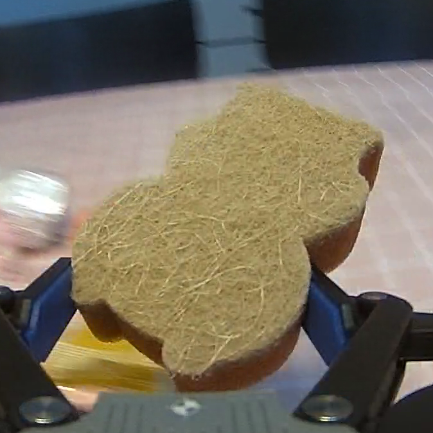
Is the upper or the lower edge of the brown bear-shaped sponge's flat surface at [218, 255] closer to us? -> The lower edge
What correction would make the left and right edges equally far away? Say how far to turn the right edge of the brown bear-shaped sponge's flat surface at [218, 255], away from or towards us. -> Turn it 8 degrees away from us
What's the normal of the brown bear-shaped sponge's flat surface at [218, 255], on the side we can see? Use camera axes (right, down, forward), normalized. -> [-0.11, -0.67, -0.74]
